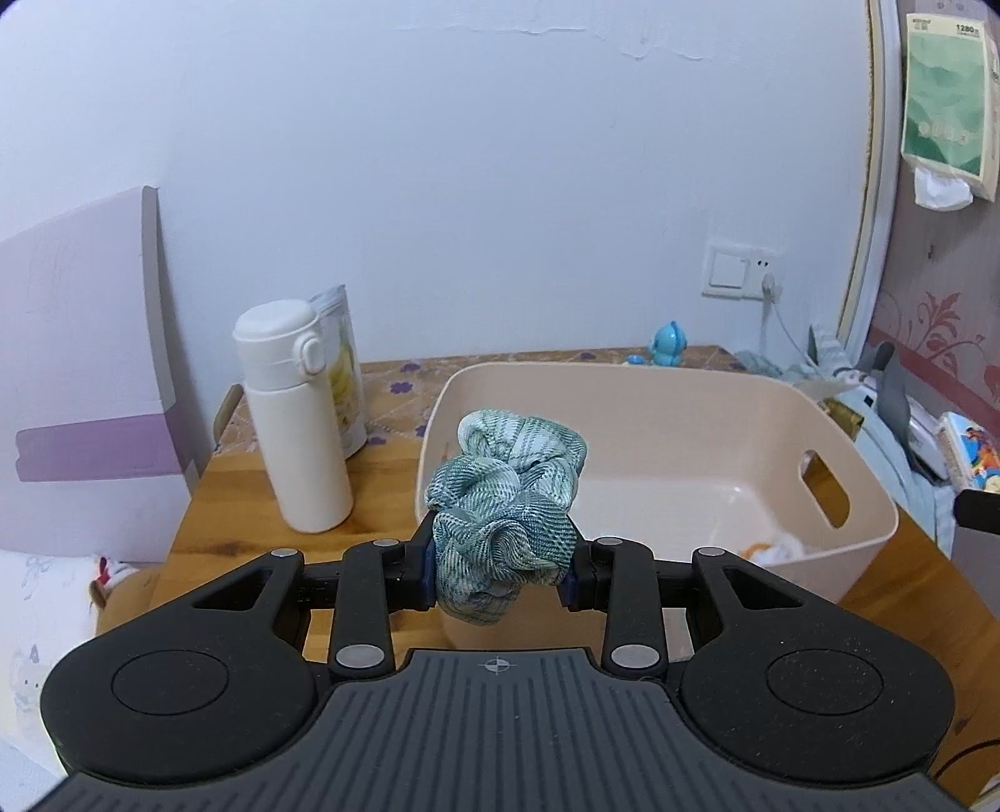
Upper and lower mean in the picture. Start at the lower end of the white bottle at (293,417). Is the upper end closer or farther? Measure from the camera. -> closer
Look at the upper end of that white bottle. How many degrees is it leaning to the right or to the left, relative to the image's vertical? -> left by 13 deg
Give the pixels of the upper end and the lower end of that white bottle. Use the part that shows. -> (272,302) and (324,530)
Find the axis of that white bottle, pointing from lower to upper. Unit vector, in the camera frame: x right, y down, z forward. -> (0.04, -0.85, -0.53)
